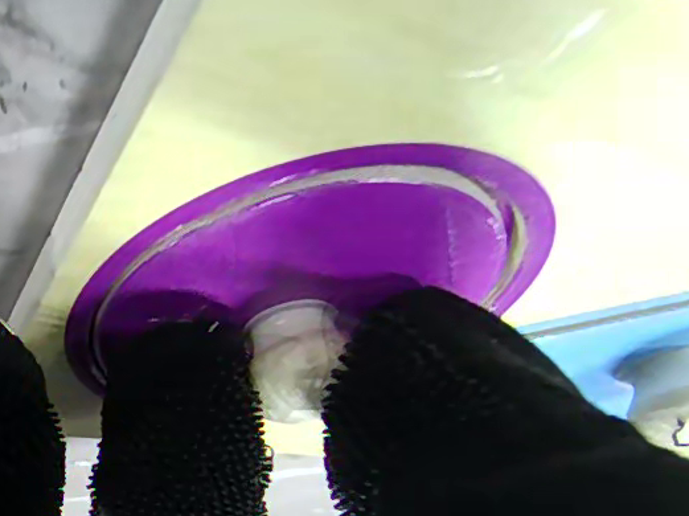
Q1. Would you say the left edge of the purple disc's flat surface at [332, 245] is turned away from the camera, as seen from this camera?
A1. No.

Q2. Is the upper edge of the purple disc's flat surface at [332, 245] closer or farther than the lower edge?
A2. Closer.

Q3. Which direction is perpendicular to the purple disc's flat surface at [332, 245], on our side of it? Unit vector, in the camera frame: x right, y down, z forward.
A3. x=0.27, y=0.75, z=-0.60

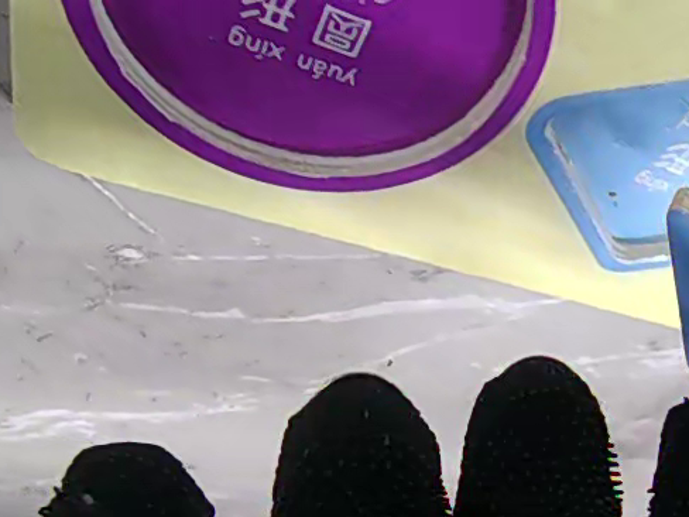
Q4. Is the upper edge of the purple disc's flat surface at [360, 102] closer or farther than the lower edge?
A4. Closer.

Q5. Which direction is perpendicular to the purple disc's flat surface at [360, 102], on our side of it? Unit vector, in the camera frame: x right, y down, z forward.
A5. x=-0.03, y=0.81, z=-0.58

